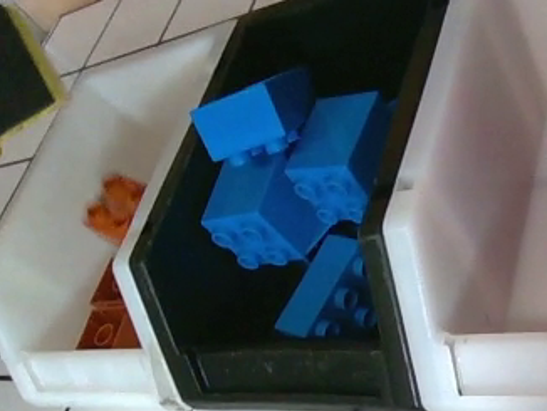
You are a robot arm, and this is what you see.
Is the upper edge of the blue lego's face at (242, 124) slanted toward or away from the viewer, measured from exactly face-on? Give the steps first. Normal (right, down, forward): [-0.21, 0.30, -0.93]
Result: toward
